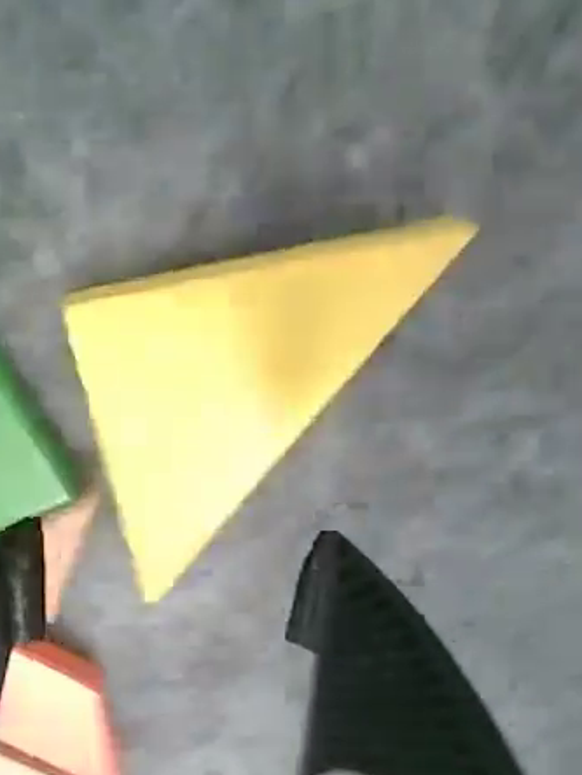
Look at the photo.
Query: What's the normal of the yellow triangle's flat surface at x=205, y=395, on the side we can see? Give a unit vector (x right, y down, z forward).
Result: [-0.04, 0.35, -0.93]
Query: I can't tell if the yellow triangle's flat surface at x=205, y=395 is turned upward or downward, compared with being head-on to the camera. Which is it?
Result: Down
